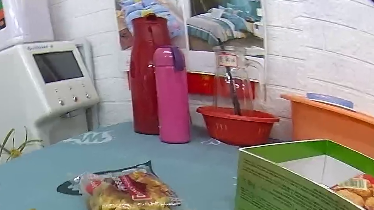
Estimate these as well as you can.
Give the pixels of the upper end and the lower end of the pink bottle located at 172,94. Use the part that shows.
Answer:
166,46 and 177,143
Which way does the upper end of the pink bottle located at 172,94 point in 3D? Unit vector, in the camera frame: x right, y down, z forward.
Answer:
x=-0.04, y=-0.99, z=-0.16
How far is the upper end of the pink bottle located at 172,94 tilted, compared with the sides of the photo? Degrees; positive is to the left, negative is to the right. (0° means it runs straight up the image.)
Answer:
6
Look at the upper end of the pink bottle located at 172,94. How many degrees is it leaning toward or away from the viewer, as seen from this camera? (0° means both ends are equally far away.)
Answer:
8° toward
